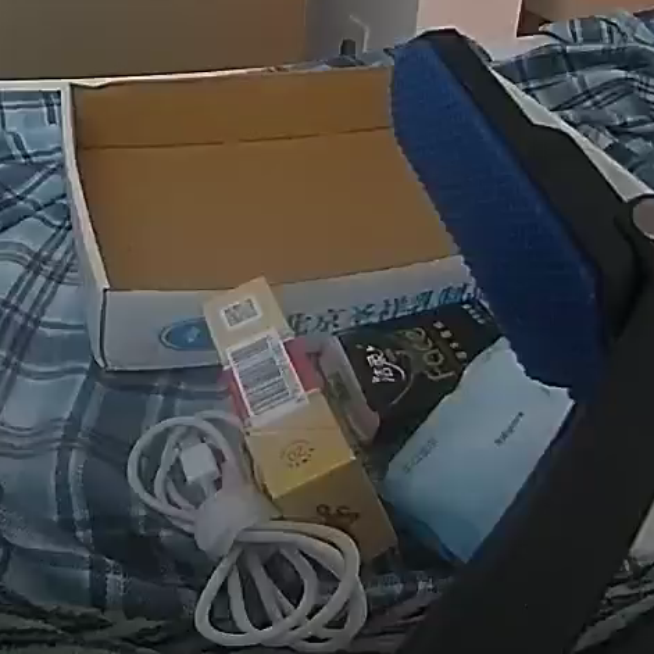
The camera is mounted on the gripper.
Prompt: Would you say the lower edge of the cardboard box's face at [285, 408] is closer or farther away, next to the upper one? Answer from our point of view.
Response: closer

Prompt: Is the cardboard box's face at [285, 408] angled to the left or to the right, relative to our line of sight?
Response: to the left

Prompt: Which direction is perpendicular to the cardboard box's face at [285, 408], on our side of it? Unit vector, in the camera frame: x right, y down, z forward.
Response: (-0.22, -0.66, -0.71)

